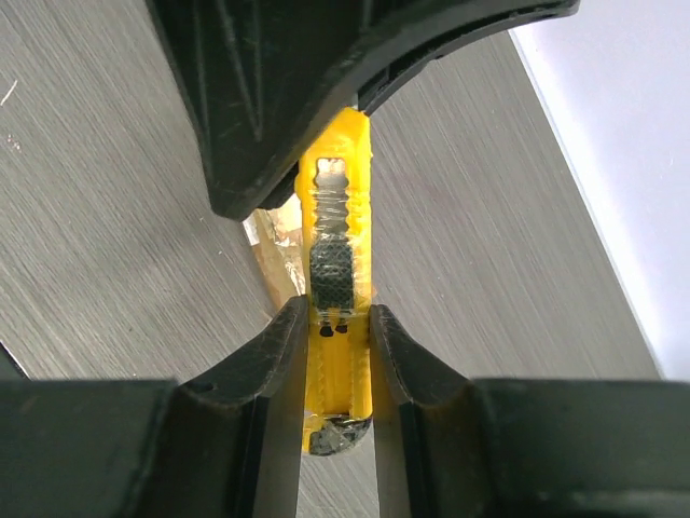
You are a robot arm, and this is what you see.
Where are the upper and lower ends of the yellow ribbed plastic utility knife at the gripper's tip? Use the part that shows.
x=334, y=108 and x=337, y=454
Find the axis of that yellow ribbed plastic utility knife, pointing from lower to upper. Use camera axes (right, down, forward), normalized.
(-0.01, -1.00, -0.08)
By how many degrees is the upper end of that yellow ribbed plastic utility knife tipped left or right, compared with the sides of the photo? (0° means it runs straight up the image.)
0°
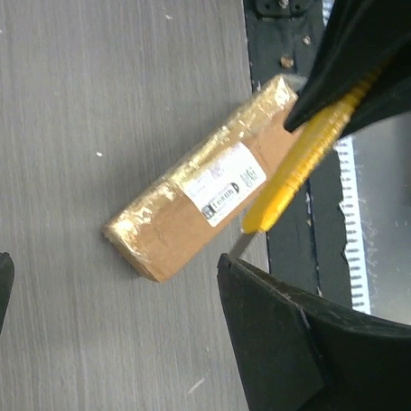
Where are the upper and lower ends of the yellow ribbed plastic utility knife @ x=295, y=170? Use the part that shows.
x=376, y=65 and x=230, y=255
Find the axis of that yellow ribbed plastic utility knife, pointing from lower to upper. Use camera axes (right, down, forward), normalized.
(0.57, -0.82, -0.08)
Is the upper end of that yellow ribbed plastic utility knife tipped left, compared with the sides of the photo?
No
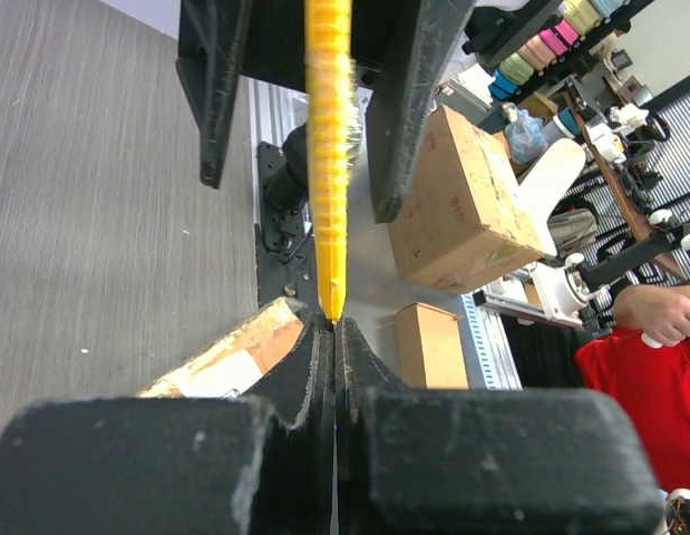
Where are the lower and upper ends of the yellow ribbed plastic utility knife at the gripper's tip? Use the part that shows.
x=331, y=323 and x=327, y=0
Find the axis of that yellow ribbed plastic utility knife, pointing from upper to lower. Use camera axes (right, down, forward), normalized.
(0.00, 0.95, 0.31)
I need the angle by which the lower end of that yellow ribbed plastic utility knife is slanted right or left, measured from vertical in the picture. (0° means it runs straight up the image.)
1° right
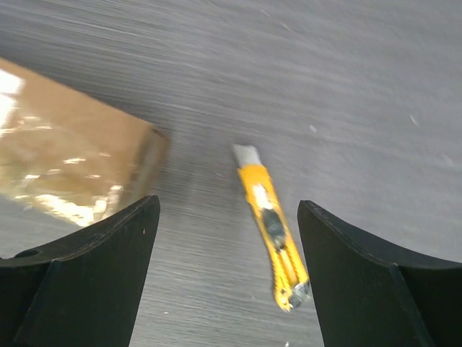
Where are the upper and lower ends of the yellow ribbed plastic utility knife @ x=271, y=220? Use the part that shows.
x=243, y=142 and x=302, y=307
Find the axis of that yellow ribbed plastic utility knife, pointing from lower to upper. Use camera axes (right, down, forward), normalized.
(-0.34, -0.94, -0.04)
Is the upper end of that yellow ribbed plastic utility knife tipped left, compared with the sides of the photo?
Yes
